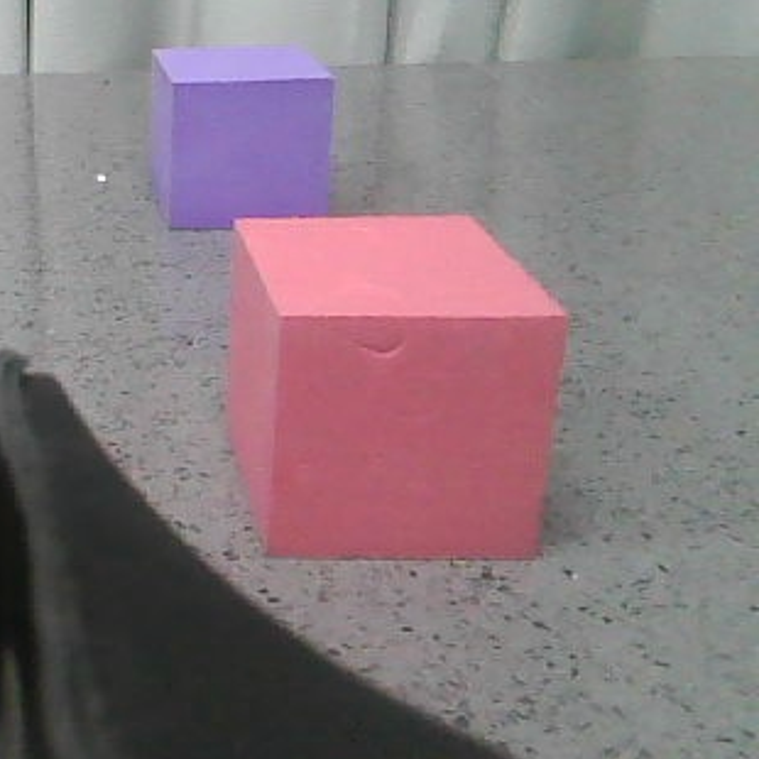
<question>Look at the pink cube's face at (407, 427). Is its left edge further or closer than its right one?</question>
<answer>closer</answer>
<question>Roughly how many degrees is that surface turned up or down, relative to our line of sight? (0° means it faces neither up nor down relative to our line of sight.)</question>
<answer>down by 33 degrees</answer>
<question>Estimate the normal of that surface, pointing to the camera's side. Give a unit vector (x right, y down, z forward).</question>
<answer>[0.23, 0.50, -0.84]</answer>
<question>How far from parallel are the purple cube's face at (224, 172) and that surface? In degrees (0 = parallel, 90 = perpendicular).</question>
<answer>6 degrees</answer>
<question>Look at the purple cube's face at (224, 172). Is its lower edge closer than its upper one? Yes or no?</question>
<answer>no</answer>
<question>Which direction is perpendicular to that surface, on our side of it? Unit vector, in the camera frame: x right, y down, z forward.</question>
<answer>[0.13, 0.50, -0.86]</answer>
